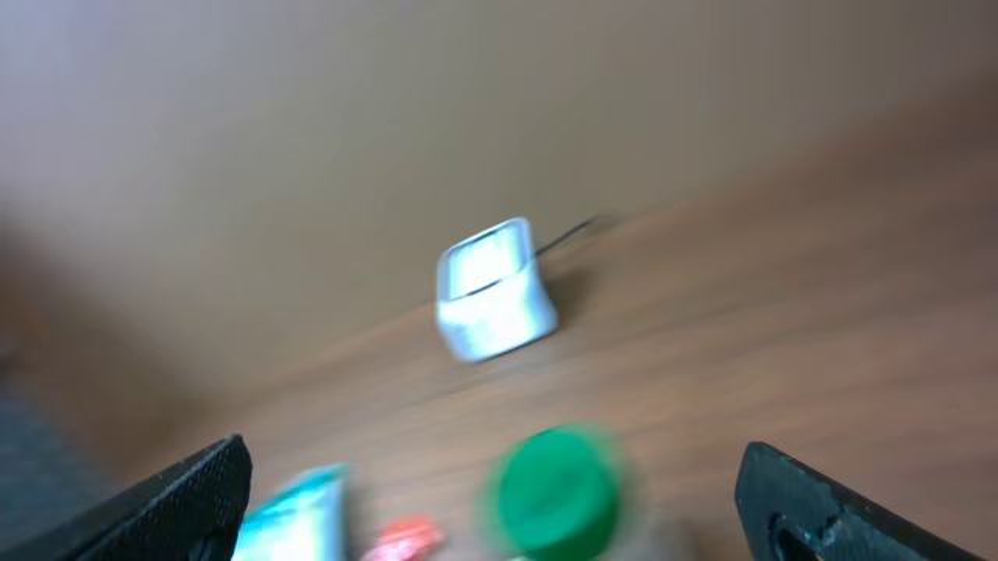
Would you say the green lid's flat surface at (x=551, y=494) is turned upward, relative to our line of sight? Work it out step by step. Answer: Normal (right, down, forward): x=-0.51, y=-0.78, z=-0.36
Result: Yes
